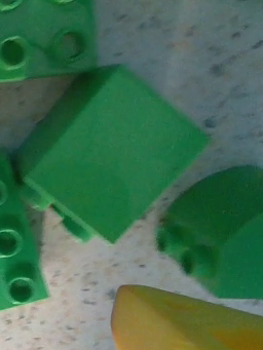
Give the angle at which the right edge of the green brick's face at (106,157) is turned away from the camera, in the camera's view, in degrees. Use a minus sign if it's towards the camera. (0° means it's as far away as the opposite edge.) 19
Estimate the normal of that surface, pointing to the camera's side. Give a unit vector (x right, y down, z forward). [0.37, 0.23, -0.90]
